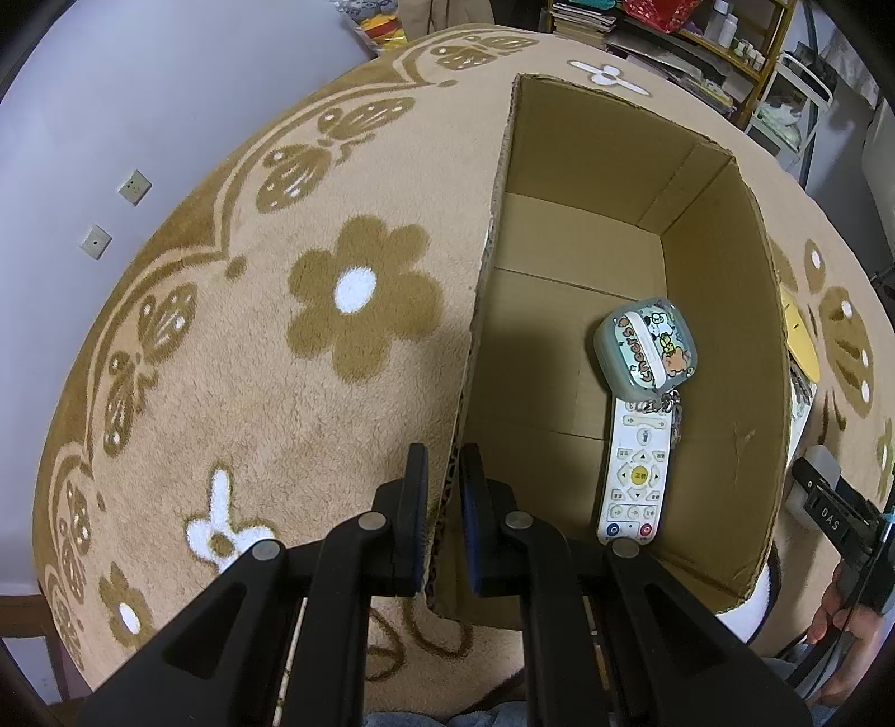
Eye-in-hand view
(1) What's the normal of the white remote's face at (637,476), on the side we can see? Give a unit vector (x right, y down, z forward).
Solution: (-0.10, -0.24, -0.97)
